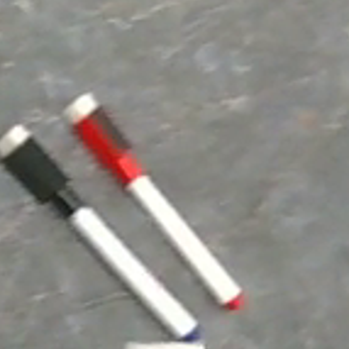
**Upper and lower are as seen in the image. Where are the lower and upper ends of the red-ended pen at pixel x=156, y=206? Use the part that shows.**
x=239, y=307 and x=73, y=103

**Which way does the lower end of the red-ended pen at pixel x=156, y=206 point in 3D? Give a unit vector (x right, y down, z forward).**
[0.62, 0.77, 0.12]

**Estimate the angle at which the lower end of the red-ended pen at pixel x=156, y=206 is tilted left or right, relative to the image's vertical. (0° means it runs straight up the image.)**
Right by 39°

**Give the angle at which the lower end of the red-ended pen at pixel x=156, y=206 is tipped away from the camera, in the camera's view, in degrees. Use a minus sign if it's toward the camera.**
8

